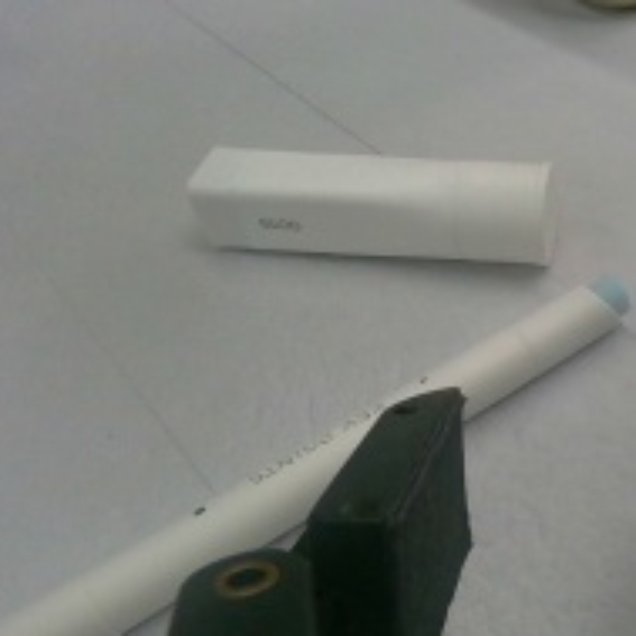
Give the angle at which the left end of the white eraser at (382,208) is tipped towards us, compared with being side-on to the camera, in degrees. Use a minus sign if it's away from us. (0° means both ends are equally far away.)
-21
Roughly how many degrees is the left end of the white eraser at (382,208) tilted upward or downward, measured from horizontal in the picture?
Up by 4 deg
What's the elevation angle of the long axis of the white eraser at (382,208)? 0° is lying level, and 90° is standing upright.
1 deg
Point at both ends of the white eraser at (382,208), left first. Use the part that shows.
(189,196) and (554,219)
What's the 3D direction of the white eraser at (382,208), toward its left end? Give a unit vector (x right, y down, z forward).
[-0.91, -0.06, 0.41]
